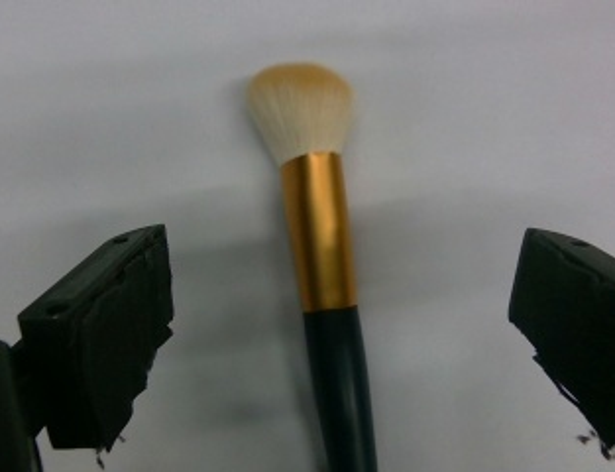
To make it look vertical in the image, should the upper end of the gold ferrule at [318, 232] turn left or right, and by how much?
turn it 10 deg right
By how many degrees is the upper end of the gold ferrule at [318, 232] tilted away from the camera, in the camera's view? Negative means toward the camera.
3
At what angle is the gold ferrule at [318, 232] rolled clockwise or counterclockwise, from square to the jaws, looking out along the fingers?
11 deg counterclockwise
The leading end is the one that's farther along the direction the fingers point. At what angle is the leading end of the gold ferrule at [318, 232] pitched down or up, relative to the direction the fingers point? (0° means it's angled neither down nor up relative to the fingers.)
69 deg up
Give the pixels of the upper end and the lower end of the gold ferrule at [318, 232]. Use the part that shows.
[304, 155] and [332, 309]
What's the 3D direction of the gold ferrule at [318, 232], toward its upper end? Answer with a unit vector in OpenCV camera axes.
(-0.18, -0.98, 0.05)
